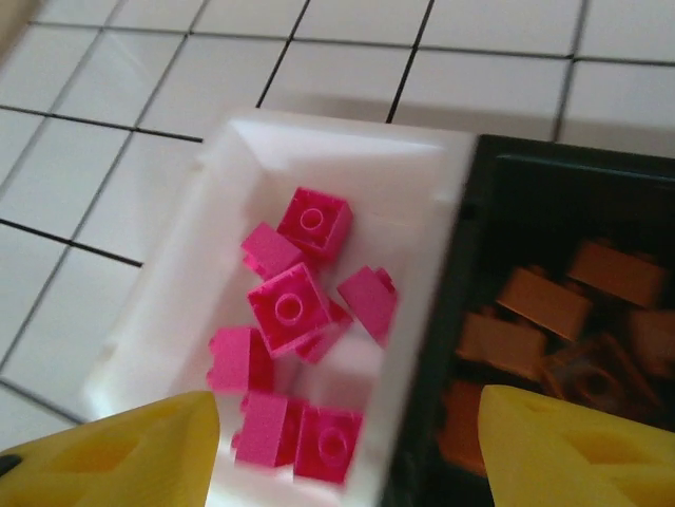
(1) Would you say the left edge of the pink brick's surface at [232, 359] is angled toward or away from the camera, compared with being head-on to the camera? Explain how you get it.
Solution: Normal (right, down, forward): (-0.31, -0.36, -0.88)
Result: away from the camera
